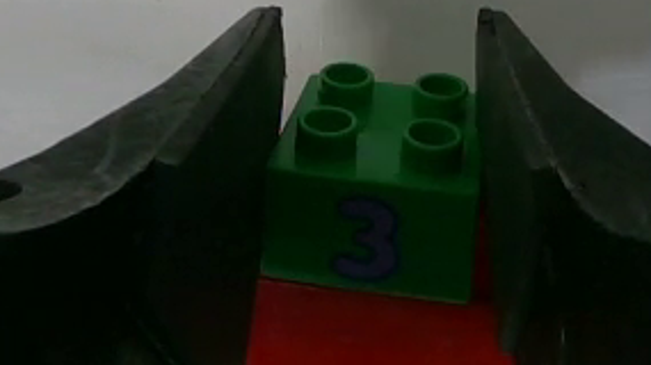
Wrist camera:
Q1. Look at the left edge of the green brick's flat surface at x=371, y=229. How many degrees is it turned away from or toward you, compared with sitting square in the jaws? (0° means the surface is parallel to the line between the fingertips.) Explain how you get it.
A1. Normal (right, down, forward): x=-0.12, y=0.56, z=-0.82
Line between the fingertips: x=0.99, y=0.02, z=-0.10
Result: 2° away from me

